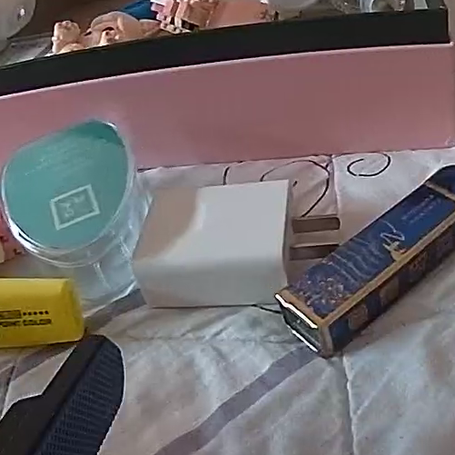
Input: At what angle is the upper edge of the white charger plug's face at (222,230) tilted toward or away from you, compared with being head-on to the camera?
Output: 46° away.
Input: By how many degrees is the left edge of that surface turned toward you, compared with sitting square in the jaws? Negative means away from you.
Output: -8
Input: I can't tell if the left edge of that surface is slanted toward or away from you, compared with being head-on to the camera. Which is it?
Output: Away.
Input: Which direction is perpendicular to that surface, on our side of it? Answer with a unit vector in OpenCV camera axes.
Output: [-0.23, -0.70, -0.68]
